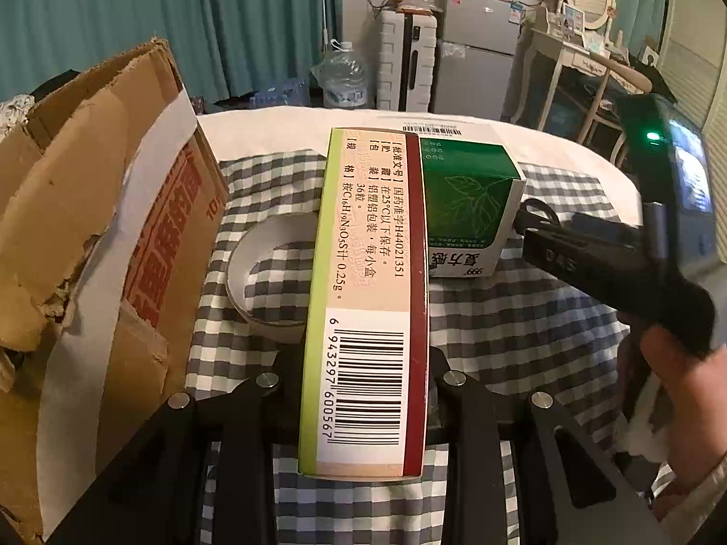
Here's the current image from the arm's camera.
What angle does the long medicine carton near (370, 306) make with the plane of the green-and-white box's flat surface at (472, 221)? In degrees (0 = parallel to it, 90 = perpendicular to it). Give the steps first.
Ends: upper (376, 128); lower (360, 482)
Axis, lower to upper (right, down, forward): (0.05, -0.95, 0.30)
Other normal: (0.00, 0.75, -0.66)
Result: 66°

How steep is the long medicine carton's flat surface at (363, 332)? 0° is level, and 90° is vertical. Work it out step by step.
Normal (right, down, forward): (0.03, -0.31, -0.95)
Up: (0.00, -0.50, -0.86)
Result: 13°

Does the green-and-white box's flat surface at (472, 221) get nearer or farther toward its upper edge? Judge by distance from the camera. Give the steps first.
Normal (right, down, forward): (0.00, 0.75, -0.66)
Result: nearer

